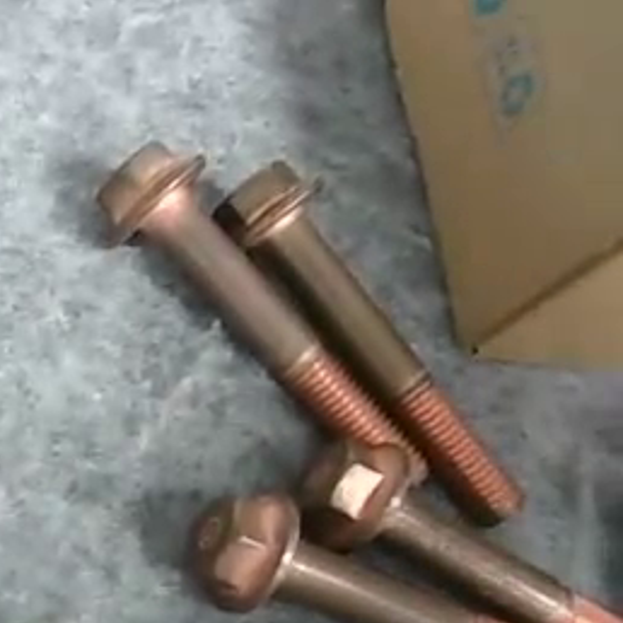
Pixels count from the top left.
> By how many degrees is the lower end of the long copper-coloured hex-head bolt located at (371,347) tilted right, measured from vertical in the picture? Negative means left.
38
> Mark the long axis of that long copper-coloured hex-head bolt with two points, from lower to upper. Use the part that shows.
(506,518) and (242,184)
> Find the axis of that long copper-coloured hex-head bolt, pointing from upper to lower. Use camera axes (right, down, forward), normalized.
x=0.61, y=0.79, z=-0.03
